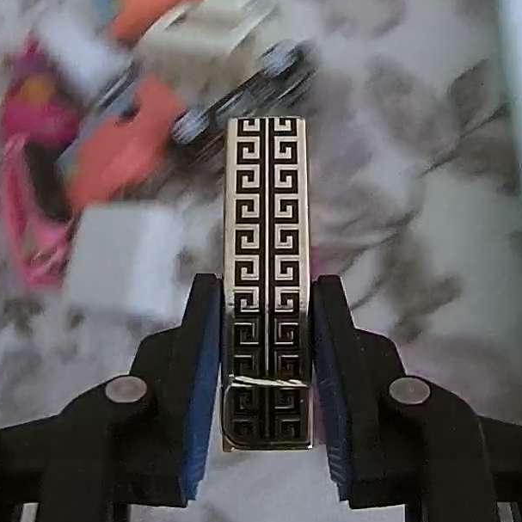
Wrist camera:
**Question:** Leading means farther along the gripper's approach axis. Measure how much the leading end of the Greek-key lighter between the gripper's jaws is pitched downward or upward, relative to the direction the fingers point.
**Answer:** 52 deg up.

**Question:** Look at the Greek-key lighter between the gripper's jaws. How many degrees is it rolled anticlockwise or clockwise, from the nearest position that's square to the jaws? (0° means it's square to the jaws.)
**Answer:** 2 deg clockwise.

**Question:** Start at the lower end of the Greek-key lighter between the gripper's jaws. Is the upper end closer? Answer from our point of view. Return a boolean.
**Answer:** False

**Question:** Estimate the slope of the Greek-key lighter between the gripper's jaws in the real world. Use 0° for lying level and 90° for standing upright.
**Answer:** 5 deg.

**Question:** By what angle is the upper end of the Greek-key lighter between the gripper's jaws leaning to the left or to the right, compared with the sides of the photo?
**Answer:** 2 deg right.

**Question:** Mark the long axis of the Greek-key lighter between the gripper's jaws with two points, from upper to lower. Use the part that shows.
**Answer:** <270, 108> and <260, 451>

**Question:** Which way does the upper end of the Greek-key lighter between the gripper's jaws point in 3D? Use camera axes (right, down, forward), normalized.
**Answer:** (0.03, -0.98, 0.19)

